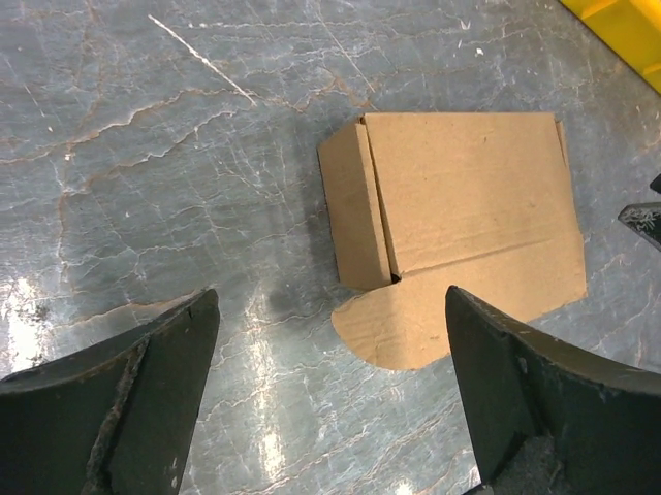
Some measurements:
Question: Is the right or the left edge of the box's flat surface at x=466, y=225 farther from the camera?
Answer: the right edge

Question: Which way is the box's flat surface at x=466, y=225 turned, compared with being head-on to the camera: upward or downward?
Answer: upward

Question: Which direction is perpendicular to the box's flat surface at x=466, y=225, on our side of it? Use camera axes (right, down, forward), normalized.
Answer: (0.47, -0.10, -0.88)

